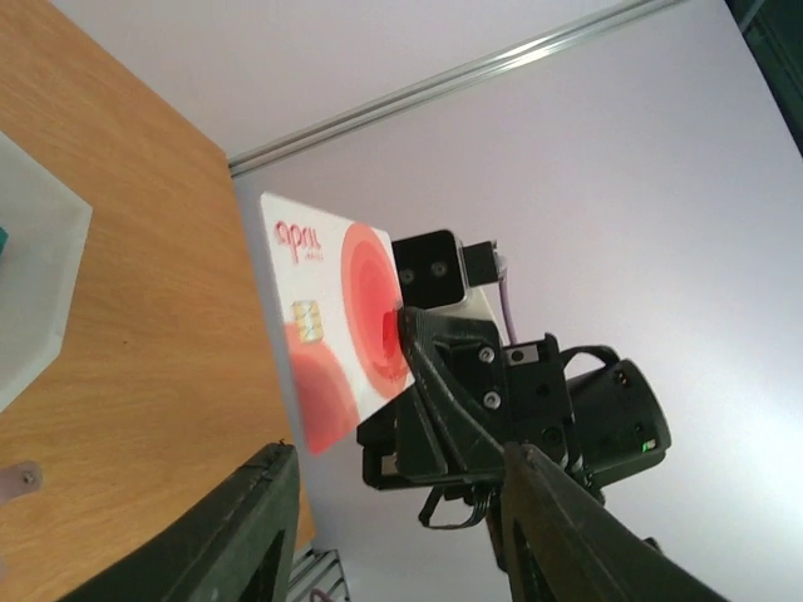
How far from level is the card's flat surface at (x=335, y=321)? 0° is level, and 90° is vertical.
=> 11 deg
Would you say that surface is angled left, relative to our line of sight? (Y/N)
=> N
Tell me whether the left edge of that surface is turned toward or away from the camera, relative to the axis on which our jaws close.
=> toward the camera
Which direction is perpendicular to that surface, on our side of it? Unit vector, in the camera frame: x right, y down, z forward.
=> (0.95, -0.18, -0.27)
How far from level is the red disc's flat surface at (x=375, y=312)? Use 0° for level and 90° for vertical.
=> 11 deg
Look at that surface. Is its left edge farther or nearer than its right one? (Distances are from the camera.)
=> nearer
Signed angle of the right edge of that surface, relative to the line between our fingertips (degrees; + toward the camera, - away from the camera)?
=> -71
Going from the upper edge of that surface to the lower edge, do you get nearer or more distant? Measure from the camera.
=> nearer
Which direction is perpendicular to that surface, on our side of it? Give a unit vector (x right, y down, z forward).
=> (0.95, -0.18, -0.27)
